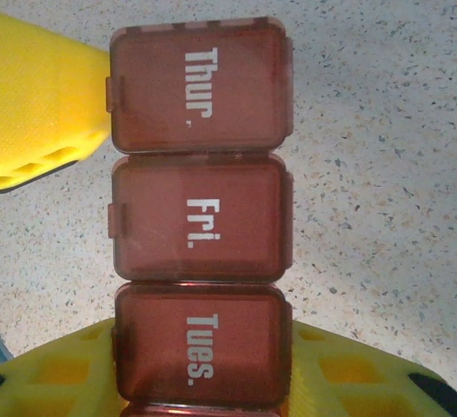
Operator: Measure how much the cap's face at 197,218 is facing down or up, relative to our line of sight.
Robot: 3 degrees down
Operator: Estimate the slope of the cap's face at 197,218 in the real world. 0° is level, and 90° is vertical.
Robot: 23 degrees
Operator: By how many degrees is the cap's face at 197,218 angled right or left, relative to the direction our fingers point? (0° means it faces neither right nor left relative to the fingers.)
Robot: 9 degrees left
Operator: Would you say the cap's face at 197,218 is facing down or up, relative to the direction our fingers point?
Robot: Up
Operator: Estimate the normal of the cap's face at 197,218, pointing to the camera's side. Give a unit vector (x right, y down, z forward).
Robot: (-0.06, 0.03, -1.00)
